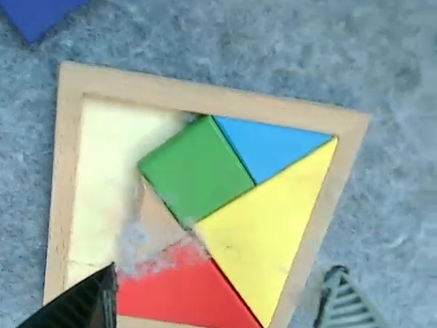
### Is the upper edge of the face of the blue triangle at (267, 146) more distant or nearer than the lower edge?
Nearer

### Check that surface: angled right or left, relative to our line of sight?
Right

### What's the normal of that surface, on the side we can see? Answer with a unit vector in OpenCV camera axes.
[0.16, 0.27, -0.95]

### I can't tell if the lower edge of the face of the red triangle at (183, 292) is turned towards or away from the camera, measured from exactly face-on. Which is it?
Away

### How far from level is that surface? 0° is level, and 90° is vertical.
1 degree

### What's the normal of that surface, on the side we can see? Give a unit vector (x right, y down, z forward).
[0.14, 0.32, -0.94]

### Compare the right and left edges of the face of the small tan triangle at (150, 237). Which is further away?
Left

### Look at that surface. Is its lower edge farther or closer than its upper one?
Farther

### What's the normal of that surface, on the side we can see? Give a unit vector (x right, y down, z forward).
[-0.18, 0.10, -0.98]

